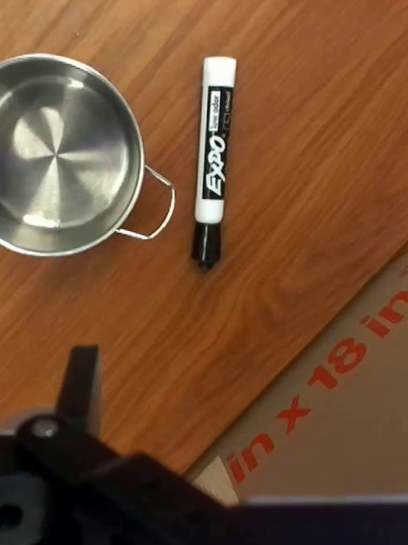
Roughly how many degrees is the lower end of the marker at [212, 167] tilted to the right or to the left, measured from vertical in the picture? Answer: 4° left.
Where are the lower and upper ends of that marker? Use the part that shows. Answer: [204, 270] and [220, 56]
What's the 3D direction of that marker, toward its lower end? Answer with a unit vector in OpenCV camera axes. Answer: x=-0.07, y=0.98, z=0.21
